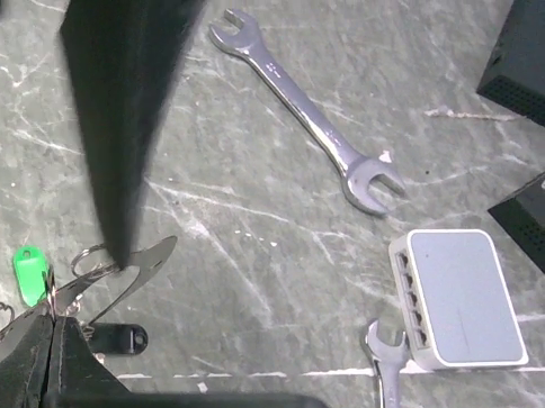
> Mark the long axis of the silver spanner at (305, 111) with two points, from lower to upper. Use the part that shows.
(391, 210) and (221, 14)
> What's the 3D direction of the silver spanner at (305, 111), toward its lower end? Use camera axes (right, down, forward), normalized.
(0.60, 0.79, -0.12)
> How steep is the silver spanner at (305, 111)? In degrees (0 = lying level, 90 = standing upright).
1°
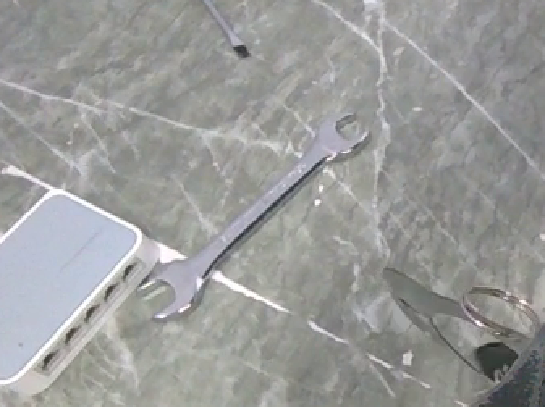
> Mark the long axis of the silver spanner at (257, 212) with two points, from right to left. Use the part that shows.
(356, 118) and (149, 314)
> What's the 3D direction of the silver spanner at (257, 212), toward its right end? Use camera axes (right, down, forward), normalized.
(0.68, -0.70, 0.20)
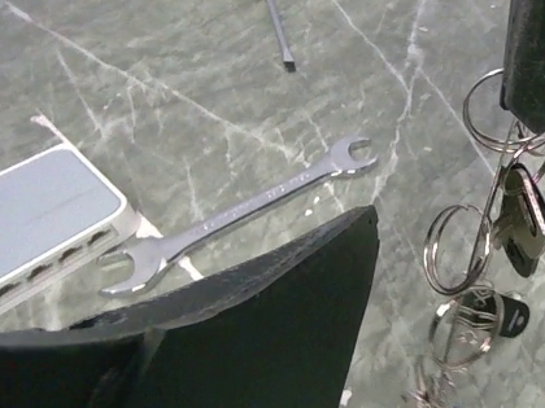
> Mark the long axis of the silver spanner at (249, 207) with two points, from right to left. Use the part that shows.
(372, 144) and (96, 286)
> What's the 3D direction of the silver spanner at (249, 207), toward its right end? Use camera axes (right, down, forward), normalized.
(0.86, -0.49, 0.16)
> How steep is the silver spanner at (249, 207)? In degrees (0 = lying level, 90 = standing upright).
0°
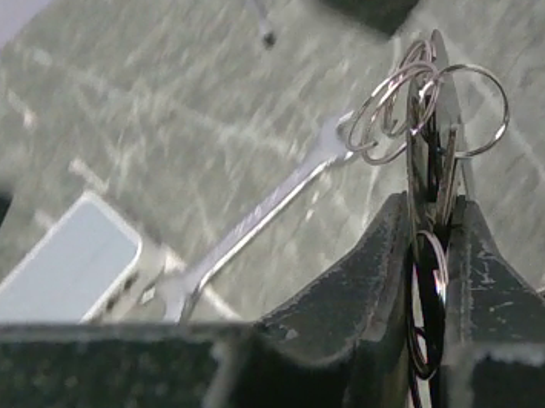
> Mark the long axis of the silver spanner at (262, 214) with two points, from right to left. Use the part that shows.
(357, 123) and (157, 314)
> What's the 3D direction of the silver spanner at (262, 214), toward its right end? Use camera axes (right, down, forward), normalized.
(0.71, -0.70, -0.10)
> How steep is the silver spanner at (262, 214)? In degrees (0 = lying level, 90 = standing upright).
0°
